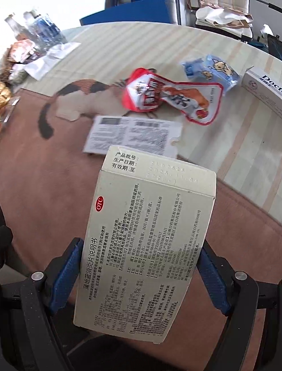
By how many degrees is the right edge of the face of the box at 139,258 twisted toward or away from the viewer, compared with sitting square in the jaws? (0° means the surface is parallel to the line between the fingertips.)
0°
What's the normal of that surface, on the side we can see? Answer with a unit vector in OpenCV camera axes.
[0.01, -0.05, -1.00]
